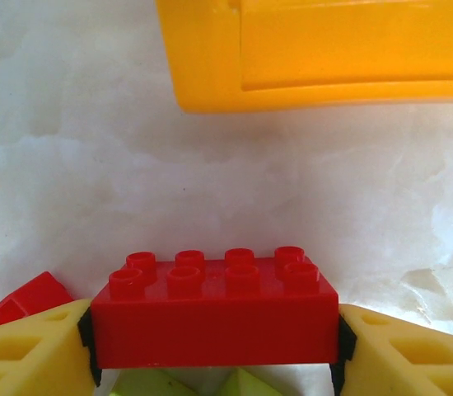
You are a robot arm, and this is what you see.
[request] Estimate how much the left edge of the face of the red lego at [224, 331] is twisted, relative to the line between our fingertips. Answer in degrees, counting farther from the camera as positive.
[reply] 1
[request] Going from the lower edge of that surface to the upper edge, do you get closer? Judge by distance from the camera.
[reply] yep
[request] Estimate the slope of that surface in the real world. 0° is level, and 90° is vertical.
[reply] 1°
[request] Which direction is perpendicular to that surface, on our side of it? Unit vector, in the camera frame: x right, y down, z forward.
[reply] [0.01, 0.15, -0.99]
